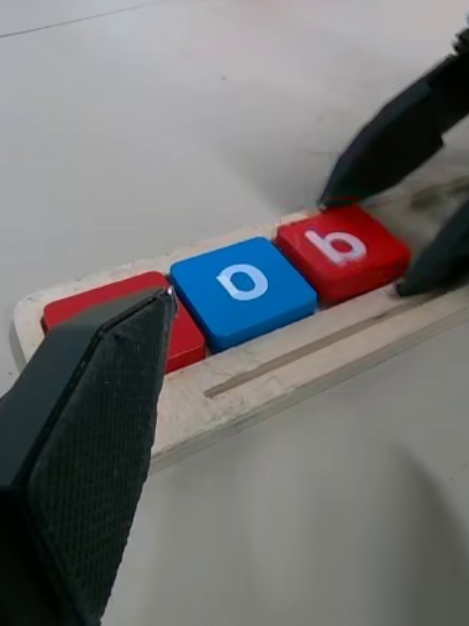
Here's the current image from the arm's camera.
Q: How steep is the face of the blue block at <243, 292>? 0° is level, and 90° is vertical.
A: 1°.
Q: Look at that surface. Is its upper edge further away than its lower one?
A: Yes.
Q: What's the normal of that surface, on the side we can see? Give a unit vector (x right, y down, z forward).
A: [0.03, -0.70, -0.71]
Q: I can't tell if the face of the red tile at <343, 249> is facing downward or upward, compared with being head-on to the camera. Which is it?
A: Up.
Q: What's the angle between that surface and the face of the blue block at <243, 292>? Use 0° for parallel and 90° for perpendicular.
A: 2°.
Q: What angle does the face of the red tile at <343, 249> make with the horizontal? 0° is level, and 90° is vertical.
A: 2°.
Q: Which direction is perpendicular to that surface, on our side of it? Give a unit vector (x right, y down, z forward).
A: [0.03, -0.72, -0.69]
